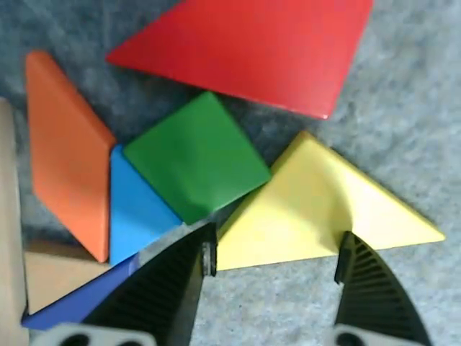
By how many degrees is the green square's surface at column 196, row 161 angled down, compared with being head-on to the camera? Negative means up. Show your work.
Normal (right, down, forward): [-0.05, 0.40, -0.92]
Result: 22
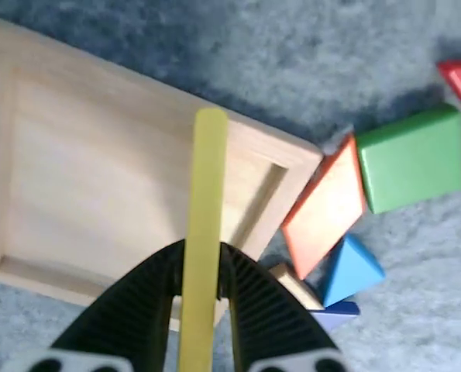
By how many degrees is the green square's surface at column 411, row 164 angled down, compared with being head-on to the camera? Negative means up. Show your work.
Normal (right, down, forward): [0.01, 0.54, -0.84]
Result: 32
